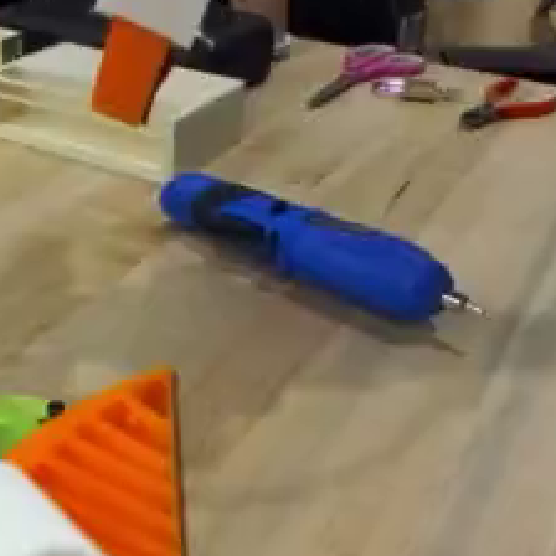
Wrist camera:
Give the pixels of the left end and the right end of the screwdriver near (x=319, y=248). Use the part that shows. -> (x=164, y=183) and (x=481, y=316)
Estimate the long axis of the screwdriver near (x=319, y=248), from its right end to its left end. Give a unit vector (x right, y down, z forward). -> x=-0.79, y=-0.36, z=0.50
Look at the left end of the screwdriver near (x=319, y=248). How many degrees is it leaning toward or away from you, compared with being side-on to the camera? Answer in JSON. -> {"direction": "away", "degrees": 29}
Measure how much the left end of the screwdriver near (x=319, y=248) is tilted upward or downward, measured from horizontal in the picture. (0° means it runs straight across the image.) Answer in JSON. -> {"direction": "up", "degrees": 23}
